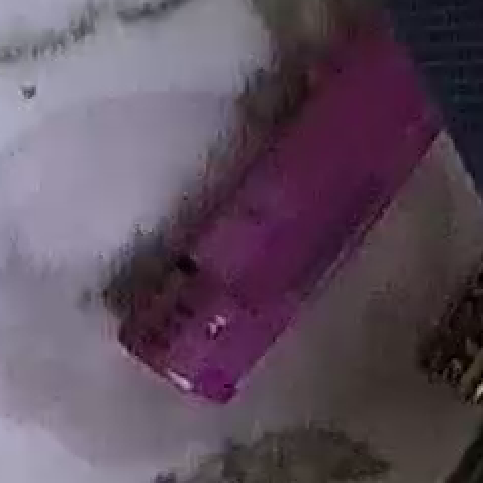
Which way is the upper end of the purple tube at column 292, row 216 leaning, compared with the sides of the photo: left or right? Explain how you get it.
Ends: upper column 411, row 46; lower column 160, row 376
Result: Right
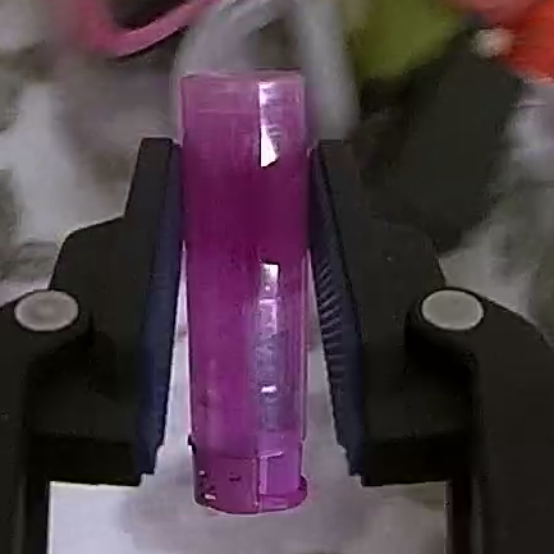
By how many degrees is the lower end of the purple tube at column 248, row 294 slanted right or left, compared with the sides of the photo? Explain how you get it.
Ends: lower column 241, row 514; upper column 253, row 71
Result: 2° left
